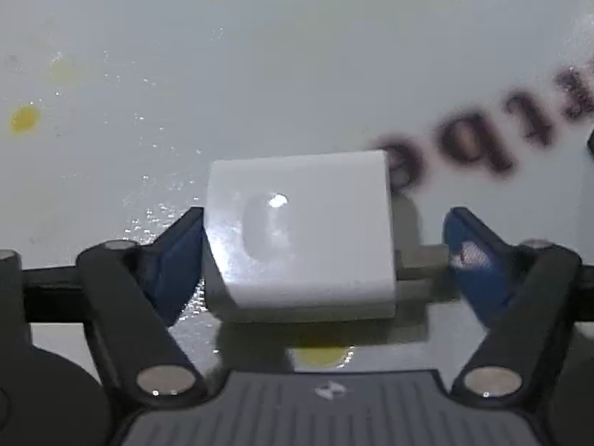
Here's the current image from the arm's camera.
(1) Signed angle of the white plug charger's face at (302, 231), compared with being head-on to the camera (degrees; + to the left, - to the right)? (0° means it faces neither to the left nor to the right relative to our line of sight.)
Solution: 8
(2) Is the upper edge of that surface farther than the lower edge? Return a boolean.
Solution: True
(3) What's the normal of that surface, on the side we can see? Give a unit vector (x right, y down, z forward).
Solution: x=-0.14, y=-0.34, z=-0.93
